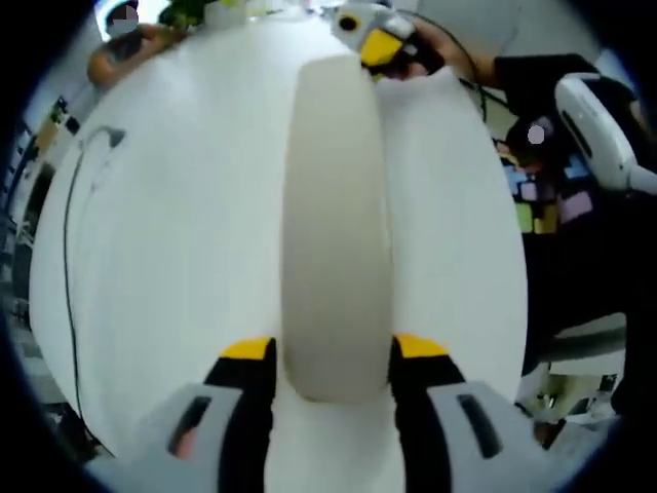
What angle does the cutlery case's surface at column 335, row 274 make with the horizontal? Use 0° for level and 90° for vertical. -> 18 degrees.
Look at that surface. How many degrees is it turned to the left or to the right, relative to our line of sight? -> To the left by 11 degrees.
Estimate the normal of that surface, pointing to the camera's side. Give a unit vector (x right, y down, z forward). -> [-0.23, -0.10, -0.97]
